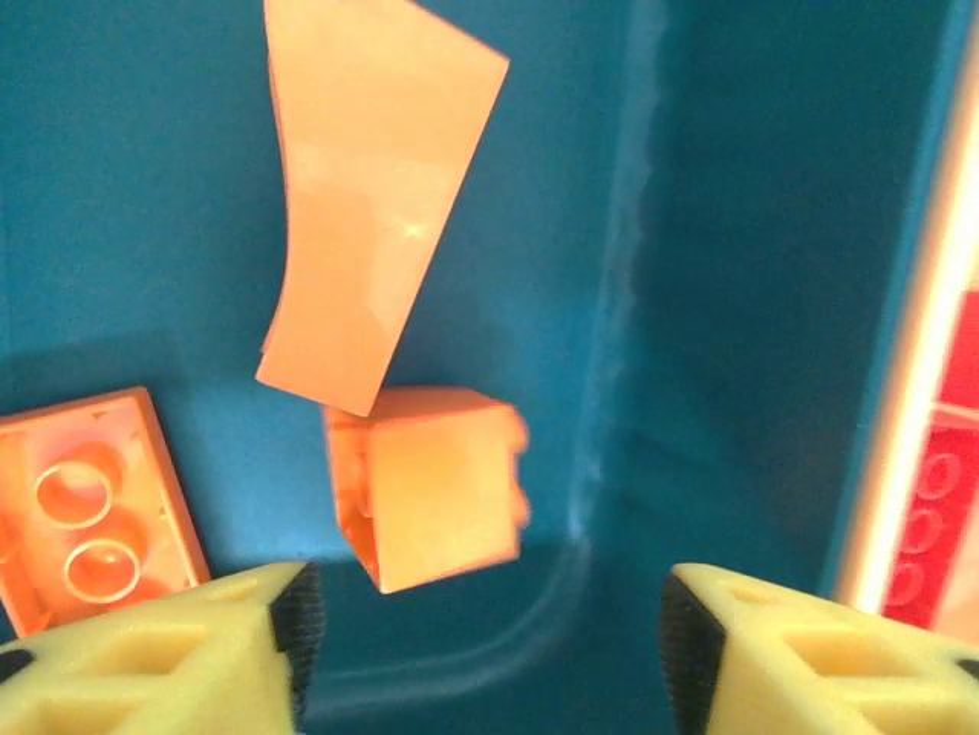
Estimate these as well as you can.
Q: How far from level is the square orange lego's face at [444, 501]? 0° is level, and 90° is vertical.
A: 3 degrees.
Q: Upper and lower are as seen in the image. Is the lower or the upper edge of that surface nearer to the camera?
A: Upper.
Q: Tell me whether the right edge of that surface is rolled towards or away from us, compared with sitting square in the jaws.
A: Away.
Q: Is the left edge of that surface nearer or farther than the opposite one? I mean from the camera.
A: Nearer.
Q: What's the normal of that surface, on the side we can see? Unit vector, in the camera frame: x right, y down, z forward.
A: x=0.31, y=0.16, z=-0.94
